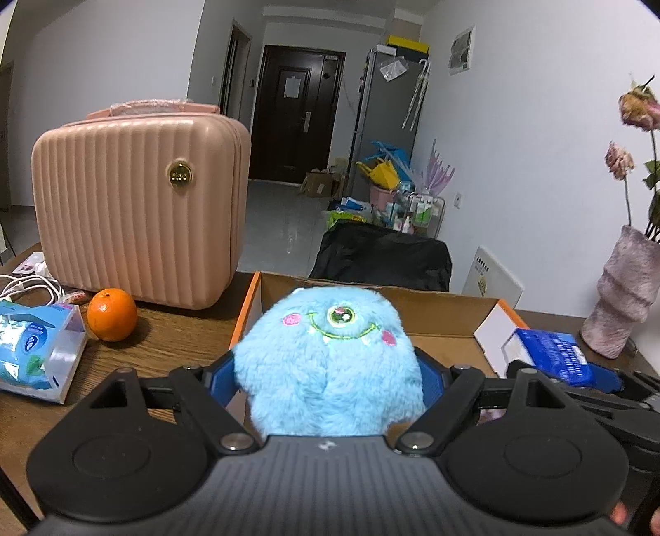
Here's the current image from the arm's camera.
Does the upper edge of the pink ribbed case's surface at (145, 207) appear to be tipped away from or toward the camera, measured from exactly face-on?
toward the camera
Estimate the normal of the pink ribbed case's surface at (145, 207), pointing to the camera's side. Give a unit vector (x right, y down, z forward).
x=0.04, y=0.45, z=-0.89
